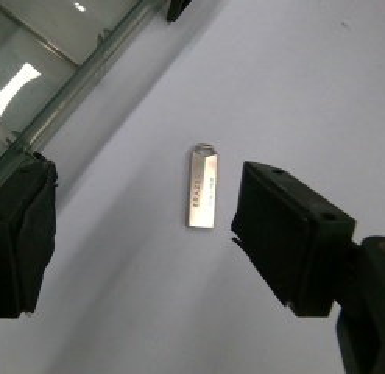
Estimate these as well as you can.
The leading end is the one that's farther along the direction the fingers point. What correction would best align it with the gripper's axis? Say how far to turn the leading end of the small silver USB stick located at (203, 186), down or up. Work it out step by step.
Ends: upper (204, 144); lower (201, 227)
Axis, lower to upper (right, down, forward): x=0.04, y=-0.99, z=0.14
Fingers: x=-0.18, y=-0.30, z=0.94
Result: Turn it 65° down.
